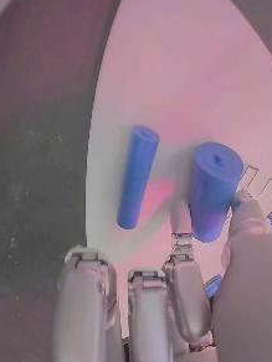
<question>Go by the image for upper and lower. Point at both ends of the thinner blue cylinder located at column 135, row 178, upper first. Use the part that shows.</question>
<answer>column 147, row 127 and column 126, row 229</answer>
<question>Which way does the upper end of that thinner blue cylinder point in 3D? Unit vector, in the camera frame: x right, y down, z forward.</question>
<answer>[0.21, -0.83, -0.51]</answer>
